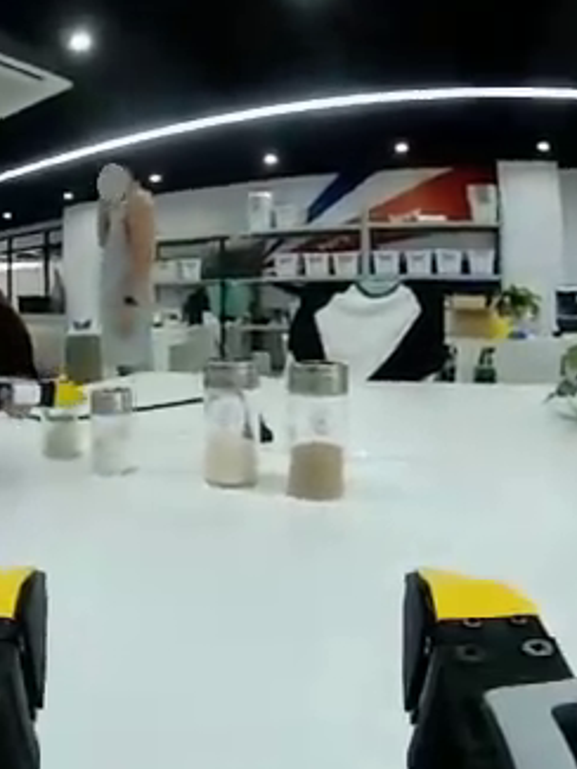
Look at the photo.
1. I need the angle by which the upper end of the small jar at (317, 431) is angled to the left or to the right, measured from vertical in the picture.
Left by 1°.
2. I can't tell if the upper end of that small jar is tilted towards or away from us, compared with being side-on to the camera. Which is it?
Towards.
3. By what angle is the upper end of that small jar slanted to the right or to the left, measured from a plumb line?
Left by 2°.
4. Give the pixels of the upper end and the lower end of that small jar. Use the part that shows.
(316, 362) and (318, 500)
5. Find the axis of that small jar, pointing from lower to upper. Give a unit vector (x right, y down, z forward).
(-0.04, -0.99, -0.15)
